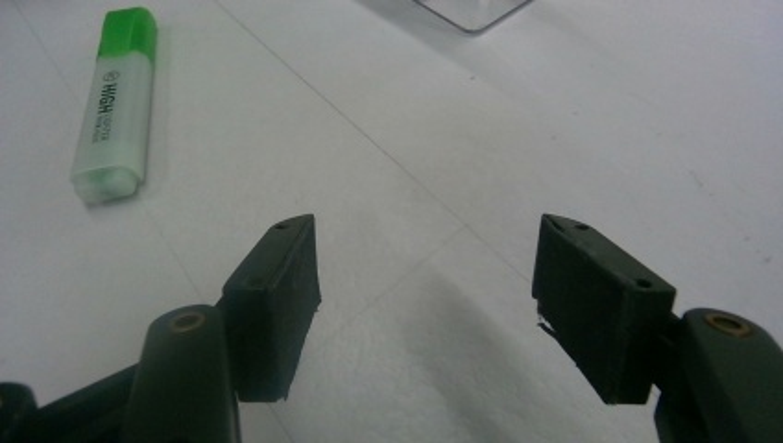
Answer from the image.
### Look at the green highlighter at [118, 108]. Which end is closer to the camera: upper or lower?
lower

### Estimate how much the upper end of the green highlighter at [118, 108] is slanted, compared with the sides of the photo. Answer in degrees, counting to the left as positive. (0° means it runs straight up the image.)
-8

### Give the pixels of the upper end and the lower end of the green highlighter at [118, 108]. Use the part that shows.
[134, 4] and [104, 205]

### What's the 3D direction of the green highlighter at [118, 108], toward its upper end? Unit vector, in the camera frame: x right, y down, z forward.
(-0.22, -0.85, 0.48)

